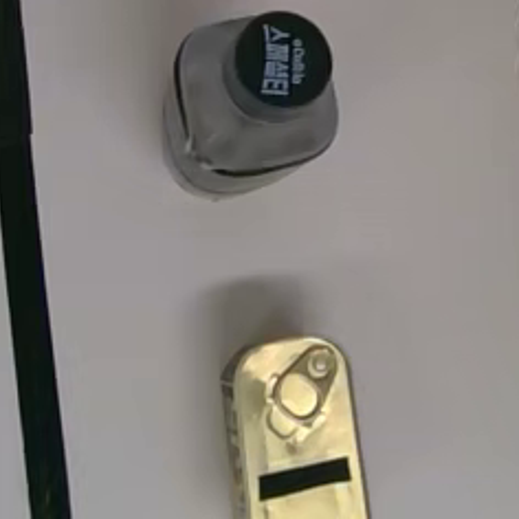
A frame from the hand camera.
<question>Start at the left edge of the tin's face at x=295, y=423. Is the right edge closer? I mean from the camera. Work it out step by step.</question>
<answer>Normal (right, down, forward): (0.18, -0.03, -0.98)
Result: No</answer>
